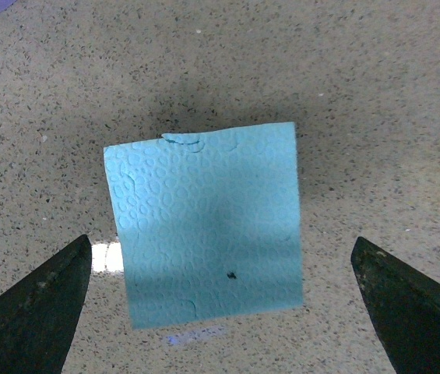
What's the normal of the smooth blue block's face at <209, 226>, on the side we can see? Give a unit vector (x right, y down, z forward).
(0.14, 0.04, -0.99)
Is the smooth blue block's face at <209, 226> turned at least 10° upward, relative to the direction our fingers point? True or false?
true
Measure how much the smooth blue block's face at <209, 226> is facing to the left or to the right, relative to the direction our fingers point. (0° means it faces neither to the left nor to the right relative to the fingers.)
to the right by 2°
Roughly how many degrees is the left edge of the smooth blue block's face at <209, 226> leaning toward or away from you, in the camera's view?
toward me by 6°
